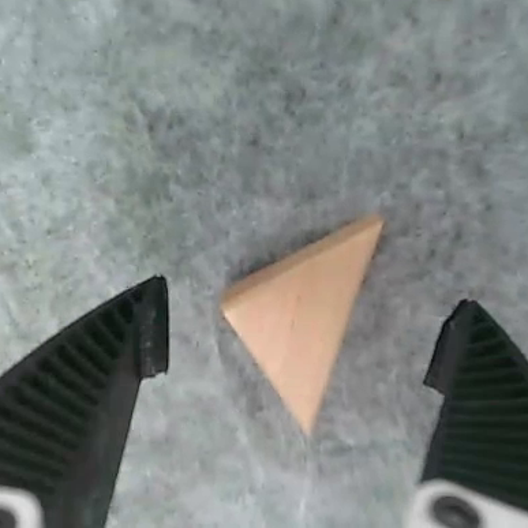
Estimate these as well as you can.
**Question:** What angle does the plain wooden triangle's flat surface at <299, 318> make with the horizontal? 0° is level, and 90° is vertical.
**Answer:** 4 degrees

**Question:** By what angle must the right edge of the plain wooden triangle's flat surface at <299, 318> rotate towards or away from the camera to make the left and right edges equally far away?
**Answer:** turn it towards the camera by 9 degrees

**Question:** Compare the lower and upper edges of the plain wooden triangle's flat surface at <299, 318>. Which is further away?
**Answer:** the lower edge

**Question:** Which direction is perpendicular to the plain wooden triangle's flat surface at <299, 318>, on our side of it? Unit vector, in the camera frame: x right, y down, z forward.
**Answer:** [0.10, 0.41, -0.91]

